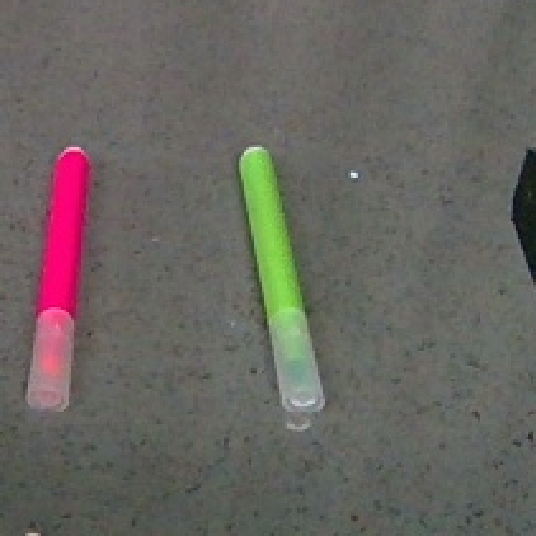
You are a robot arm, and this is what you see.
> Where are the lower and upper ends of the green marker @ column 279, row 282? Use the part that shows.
column 307, row 427 and column 252, row 148
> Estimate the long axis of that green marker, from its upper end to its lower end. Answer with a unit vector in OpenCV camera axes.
[0.12, 0.74, -0.66]
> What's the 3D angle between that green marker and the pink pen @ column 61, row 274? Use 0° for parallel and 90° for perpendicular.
3 deg
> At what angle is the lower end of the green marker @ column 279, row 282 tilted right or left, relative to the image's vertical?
Right by 11 deg
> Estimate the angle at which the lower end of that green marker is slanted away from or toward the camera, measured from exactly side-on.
Toward the camera by 41 deg
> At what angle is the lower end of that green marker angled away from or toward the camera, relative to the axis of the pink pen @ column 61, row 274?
Away from the camera by 1 deg
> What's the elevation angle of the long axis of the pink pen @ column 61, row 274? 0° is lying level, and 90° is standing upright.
1 deg
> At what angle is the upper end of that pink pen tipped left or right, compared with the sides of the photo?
Right by 6 deg
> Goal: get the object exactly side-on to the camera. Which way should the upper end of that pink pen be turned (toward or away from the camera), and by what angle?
Turn it toward the camera by 42 deg
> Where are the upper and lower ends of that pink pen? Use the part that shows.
column 74, row 147 and column 46, row 410
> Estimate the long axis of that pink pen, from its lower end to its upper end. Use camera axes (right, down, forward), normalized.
[-0.06, -0.74, 0.67]
